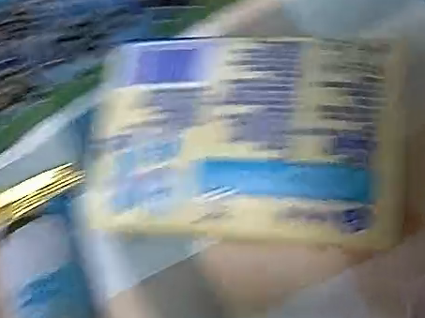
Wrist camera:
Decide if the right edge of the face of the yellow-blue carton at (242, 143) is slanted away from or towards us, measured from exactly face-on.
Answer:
Towards us.
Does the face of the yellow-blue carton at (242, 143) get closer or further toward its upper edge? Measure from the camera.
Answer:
Further.
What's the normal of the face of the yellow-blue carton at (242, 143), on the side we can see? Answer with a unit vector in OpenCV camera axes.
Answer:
(-0.26, -0.19, -0.95)
